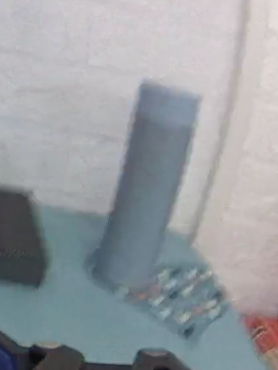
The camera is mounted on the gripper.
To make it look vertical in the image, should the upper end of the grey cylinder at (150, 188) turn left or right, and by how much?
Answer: turn it 14 degrees left
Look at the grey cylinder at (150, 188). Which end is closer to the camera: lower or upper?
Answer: the upper end
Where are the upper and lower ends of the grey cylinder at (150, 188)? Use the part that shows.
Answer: (170, 87) and (120, 287)
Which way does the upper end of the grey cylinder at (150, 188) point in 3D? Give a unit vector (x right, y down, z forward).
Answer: (0.25, -0.93, -0.27)
